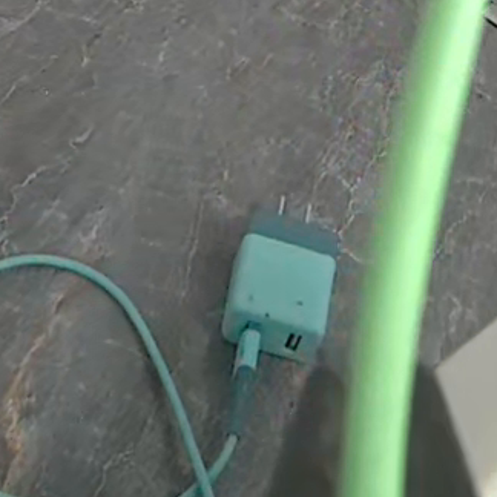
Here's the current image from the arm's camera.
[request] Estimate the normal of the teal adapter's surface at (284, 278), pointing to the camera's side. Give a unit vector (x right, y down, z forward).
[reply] x=0.27, y=-0.45, z=-0.85
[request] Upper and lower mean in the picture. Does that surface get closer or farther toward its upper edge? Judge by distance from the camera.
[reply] Farther
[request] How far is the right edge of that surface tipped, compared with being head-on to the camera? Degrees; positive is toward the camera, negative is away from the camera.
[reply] -19
